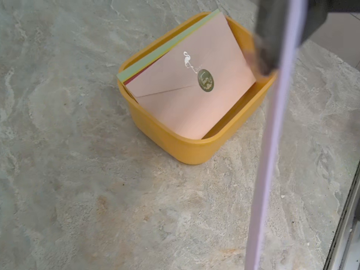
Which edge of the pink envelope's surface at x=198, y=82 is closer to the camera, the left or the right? The left edge
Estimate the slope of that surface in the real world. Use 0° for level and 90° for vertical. 32°
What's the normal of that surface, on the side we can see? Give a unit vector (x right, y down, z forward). [0.43, -0.25, -0.87]
